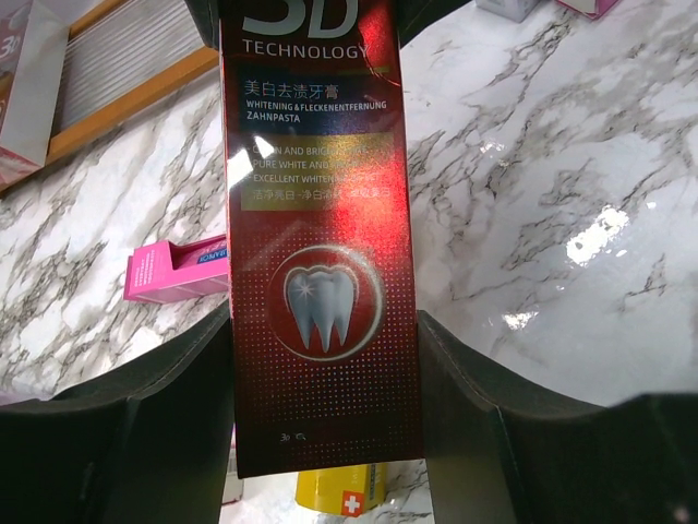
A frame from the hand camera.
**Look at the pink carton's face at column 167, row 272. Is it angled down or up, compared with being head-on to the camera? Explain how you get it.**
Normal (right, down, forward): (-0.40, -0.29, -0.87)
Result: up

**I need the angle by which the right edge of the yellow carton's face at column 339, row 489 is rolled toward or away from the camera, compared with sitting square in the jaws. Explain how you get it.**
Normal (right, down, forward): (-0.17, -0.32, -0.93)
Line between the fingertips: (1.00, 0.00, -0.01)
Result: toward the camera by 9°

